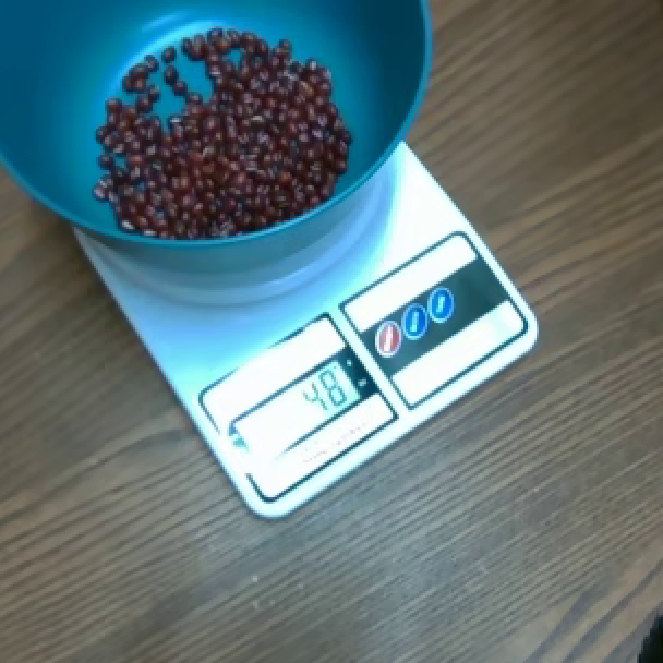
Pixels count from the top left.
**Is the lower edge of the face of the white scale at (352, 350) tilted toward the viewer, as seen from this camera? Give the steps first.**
Normal (right, down, forward): [0.08, -0.25, -0.96]
Result: Yes.

